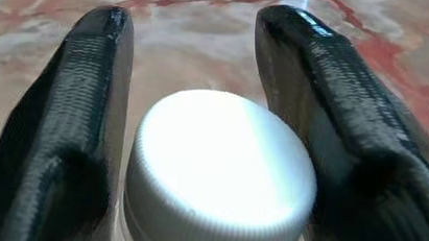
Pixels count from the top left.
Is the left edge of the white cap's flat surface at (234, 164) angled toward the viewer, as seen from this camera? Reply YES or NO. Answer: YES
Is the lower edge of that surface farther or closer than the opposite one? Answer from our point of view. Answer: Closer.
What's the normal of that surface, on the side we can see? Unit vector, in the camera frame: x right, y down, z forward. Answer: (0.13, -0.67, -0.73)
